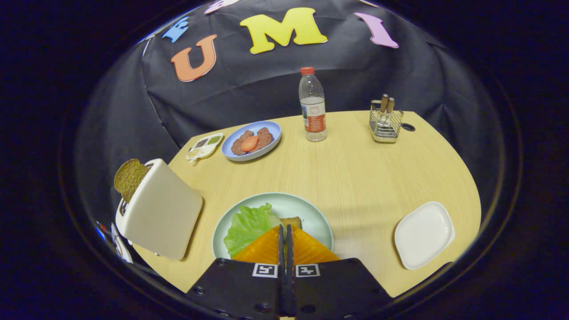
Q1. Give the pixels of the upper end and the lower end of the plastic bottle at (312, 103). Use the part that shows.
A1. (306, 67) and (316, 141)

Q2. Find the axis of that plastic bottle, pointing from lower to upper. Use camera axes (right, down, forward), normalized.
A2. x=-0.19, y=-0.78, z=-0.60

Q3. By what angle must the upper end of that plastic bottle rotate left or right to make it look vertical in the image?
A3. Turn it right by 8 degrees

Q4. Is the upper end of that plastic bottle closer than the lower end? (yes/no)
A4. Yes

